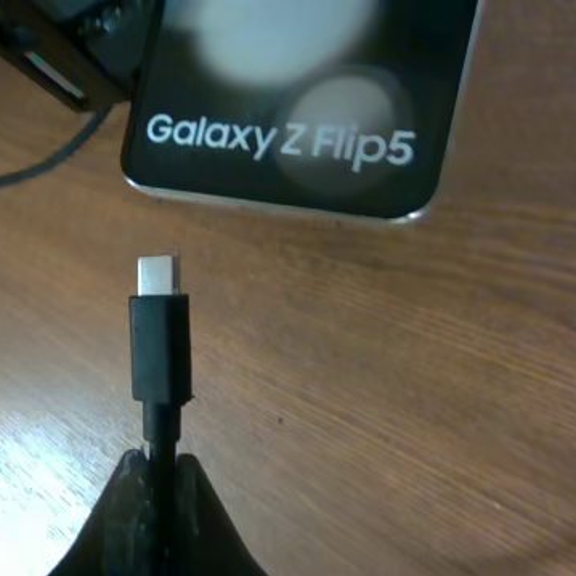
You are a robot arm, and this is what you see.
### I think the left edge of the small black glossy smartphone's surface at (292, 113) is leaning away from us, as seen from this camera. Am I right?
Yes.

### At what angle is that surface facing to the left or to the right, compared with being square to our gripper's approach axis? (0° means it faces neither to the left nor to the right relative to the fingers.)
26° to the left.

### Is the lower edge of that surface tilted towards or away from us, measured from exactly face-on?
Towards us.

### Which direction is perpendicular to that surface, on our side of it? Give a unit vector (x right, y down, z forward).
x=-0.18, y=-0.07, z=-0.98

